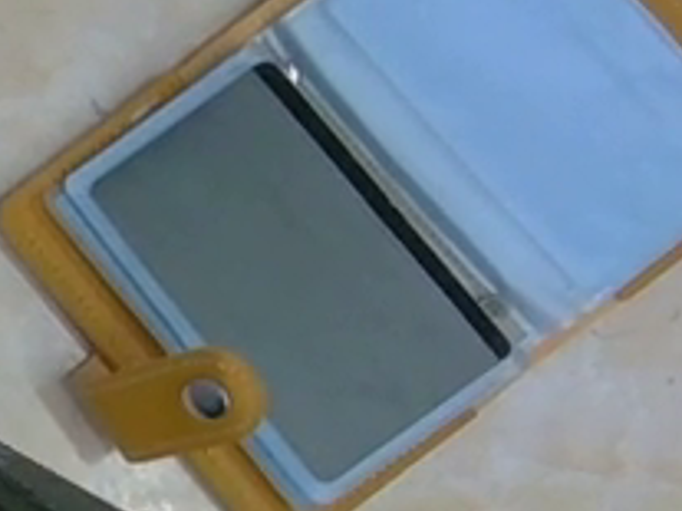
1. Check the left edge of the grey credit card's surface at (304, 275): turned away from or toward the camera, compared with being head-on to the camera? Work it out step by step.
Normal (right, down, forward): x=0.44, y=-0.14, z=-0.89
Result: Toward.
